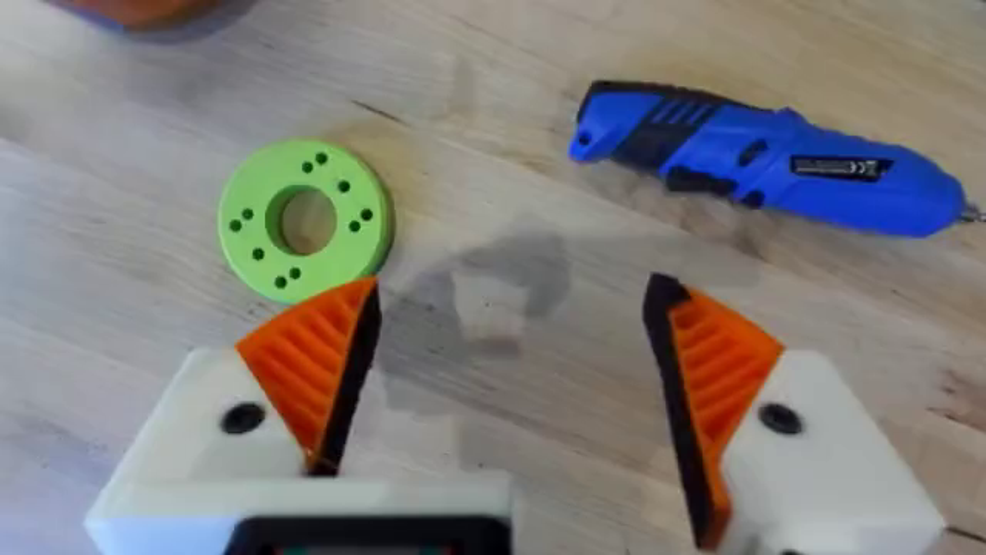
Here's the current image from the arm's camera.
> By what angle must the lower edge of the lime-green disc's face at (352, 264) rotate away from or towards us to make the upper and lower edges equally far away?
Turn it 2 deg away from us
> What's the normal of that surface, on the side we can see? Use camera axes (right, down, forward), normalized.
[0.00, 0.00, -1.00]
